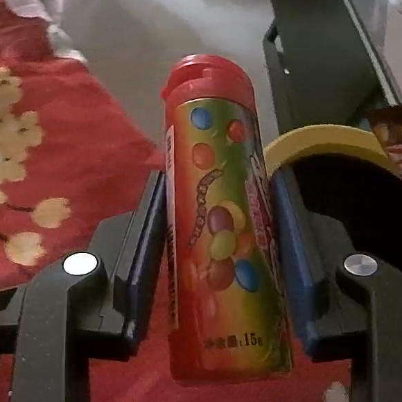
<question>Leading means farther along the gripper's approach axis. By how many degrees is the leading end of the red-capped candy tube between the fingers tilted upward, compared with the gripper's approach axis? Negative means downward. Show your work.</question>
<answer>Ends: upper (x=202, y=54); lower (x=235, y=383)
Axis, lower to upper (right, down, forward): (-0.07, -0.94, 0.34)
Fingers: (0.02, -0.51, 0.86)
Result: 39</answer>
